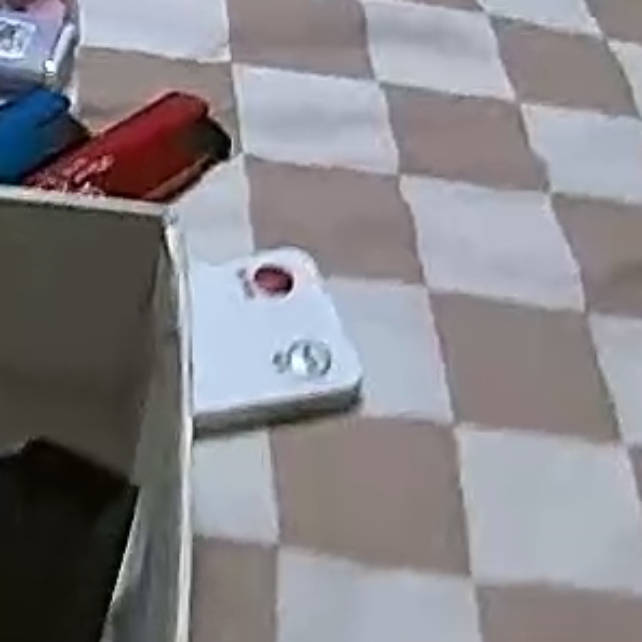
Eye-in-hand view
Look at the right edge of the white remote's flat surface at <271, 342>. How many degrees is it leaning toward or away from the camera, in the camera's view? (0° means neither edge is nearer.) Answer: 14° away from the camera.
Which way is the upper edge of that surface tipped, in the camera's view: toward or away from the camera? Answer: Away from the camera.
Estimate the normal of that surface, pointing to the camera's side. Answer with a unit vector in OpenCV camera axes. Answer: [0.21, -0.66, -0.72]
